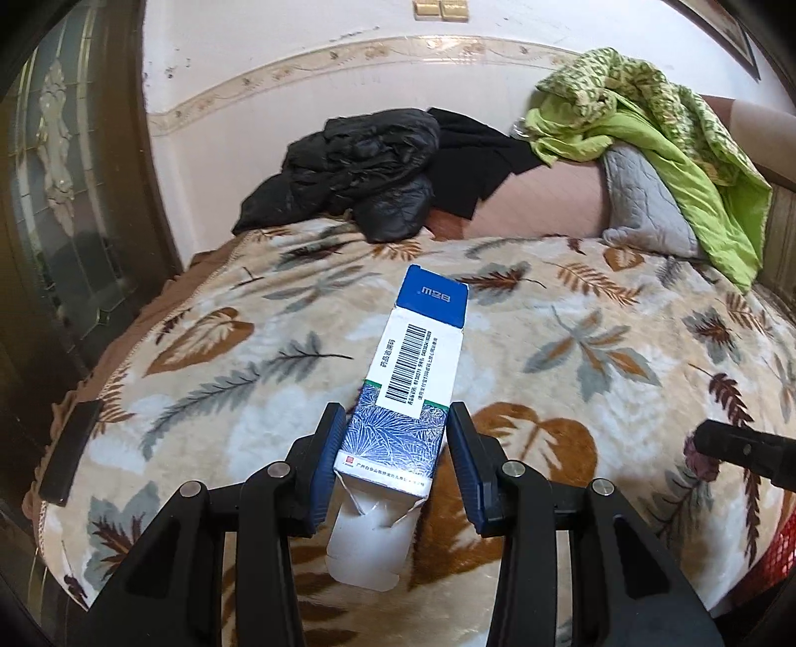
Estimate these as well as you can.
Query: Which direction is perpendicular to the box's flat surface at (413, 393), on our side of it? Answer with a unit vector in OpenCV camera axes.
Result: [0.19, -0.60, -0.77]
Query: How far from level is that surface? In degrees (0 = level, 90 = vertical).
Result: 24 deg
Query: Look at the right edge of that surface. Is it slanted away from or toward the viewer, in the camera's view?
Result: away
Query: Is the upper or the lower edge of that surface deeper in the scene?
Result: upper
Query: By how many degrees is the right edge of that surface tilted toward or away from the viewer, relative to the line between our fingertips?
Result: away by 10 deg
